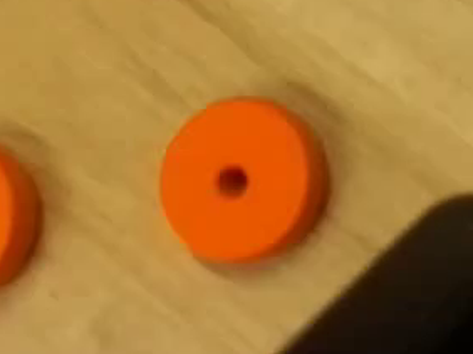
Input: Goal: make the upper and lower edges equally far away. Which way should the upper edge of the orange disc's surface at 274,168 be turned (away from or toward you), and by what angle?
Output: Turn it 1° toward me.
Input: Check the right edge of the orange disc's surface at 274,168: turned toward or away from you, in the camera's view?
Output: Toward.
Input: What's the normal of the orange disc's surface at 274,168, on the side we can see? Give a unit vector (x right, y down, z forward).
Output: [-0.41, -0.01, -0.91]
